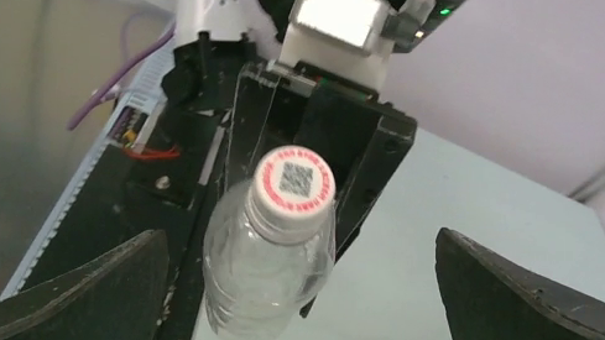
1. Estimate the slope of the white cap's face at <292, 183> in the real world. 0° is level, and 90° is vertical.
19°
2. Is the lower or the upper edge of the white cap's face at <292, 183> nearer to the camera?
lower
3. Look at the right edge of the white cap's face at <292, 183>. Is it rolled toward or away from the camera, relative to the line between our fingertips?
away
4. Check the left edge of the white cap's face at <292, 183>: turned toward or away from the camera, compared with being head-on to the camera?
toward
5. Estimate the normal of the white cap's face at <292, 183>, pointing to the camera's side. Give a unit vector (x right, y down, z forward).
(0.15, -0.54, -0.83)
